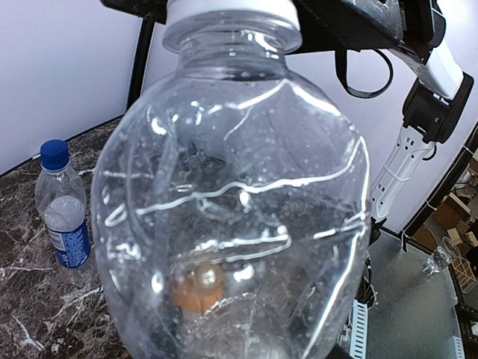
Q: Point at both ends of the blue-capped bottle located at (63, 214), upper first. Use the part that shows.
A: (52, 140) and (83, 286)
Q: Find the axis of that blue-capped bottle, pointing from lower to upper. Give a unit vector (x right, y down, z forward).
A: (0.24, -0.84, -0.49)
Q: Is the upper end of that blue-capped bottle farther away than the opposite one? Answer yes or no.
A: no
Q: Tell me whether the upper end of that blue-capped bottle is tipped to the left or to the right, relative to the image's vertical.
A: left
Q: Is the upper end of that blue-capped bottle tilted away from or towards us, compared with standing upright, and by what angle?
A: away by 6°
